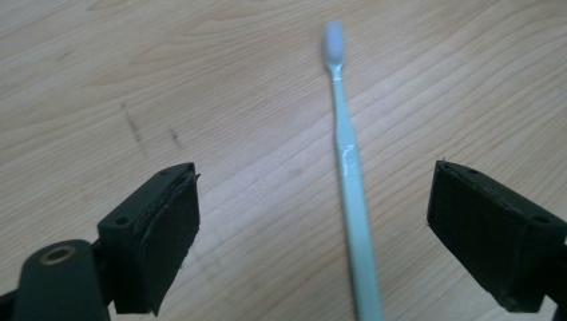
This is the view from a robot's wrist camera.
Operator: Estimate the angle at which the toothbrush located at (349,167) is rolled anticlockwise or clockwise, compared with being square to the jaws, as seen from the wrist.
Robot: 6° anticlockwise.
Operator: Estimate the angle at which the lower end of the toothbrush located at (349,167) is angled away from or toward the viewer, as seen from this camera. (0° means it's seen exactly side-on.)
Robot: 14° toward.
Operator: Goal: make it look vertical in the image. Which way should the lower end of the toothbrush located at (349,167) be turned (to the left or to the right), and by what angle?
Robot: Turn it 8° left.
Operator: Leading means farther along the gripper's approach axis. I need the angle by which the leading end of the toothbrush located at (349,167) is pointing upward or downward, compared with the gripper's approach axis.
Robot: 59° up.
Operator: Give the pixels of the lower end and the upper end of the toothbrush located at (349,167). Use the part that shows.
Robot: (370,320) and (328,22)
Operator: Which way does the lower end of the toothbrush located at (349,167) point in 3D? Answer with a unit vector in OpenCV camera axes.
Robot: x=0.08, y=0.97, z=-0.23
